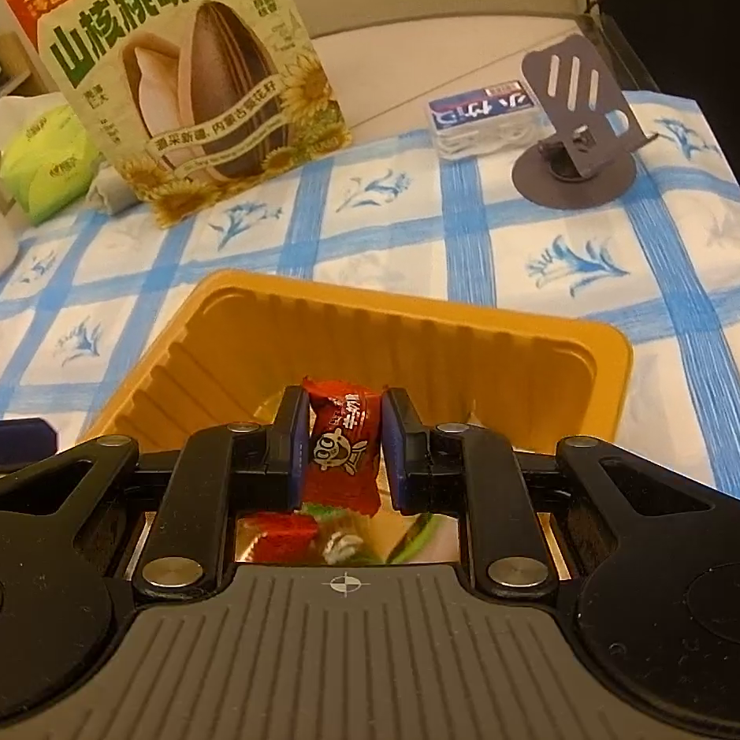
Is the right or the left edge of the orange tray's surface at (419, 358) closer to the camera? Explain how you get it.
Normal (right, down, forward): (-0.48, 0.60, -0.65)
Result: the right edge
